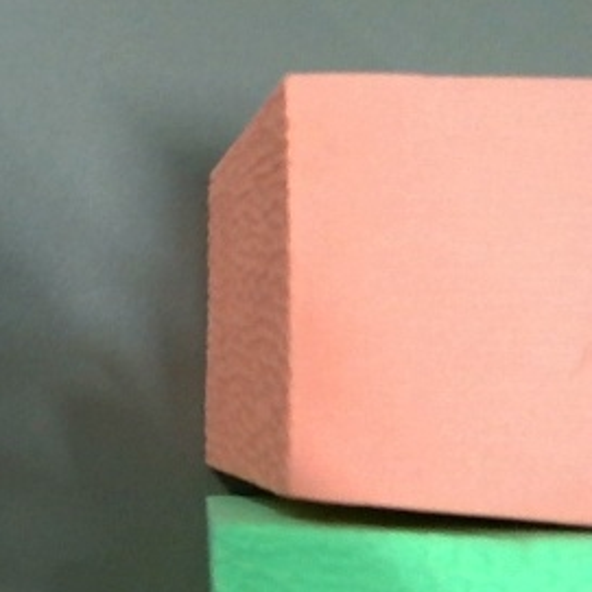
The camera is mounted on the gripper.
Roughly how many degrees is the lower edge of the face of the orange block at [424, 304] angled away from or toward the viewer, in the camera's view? Toward the viewer by 7°.
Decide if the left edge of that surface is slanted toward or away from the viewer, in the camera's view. Toward the viewer.
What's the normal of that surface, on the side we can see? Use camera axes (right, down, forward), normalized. (0.26, -0.12, -0.96)
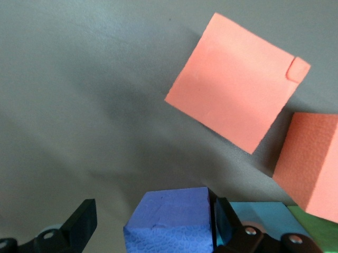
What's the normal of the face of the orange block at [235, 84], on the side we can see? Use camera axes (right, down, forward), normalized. (-0.20, 0.09, -0.98)
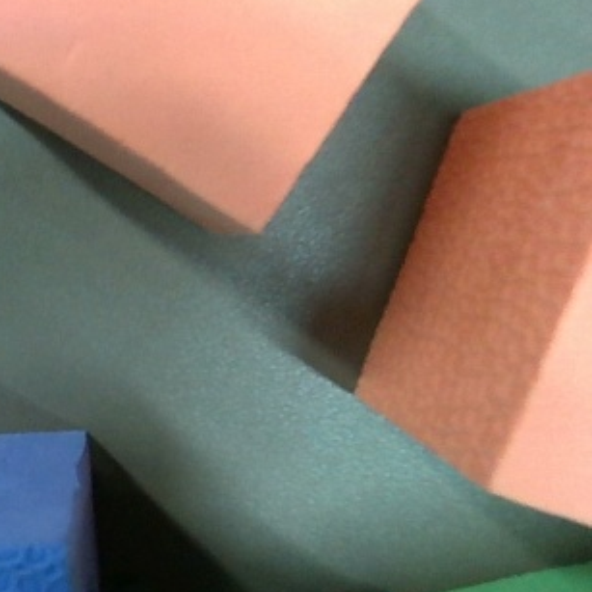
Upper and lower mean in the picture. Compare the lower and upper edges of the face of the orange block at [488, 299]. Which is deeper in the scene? The upper edge.
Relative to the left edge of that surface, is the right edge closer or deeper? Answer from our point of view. Closer.
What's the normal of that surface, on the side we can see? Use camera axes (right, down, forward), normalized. (-0.92, -0.31, -0.23)
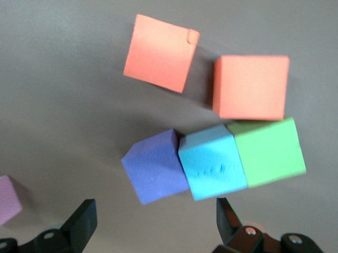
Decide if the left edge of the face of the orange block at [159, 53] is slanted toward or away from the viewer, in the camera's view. Away from the viewer.
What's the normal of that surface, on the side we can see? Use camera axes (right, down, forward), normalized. (-0.12, 0.20, -0.97)
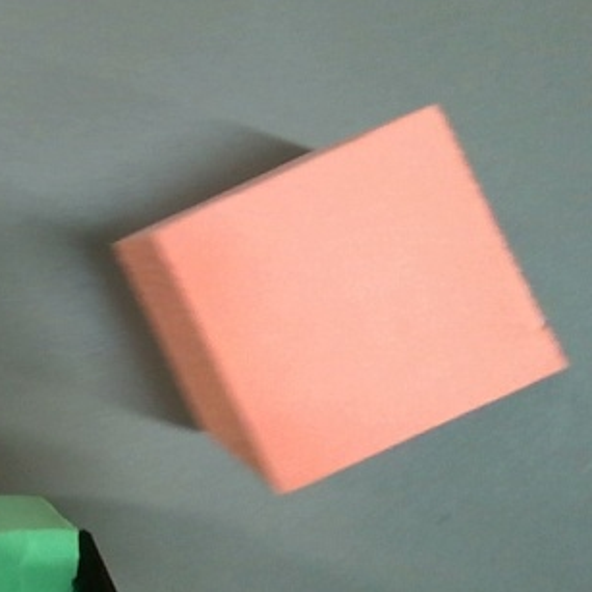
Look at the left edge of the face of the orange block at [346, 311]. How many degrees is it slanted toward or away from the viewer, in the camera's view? Toward the viewer by 23°.
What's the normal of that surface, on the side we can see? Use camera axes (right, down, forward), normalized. (0.34, 0.01, -0.94)
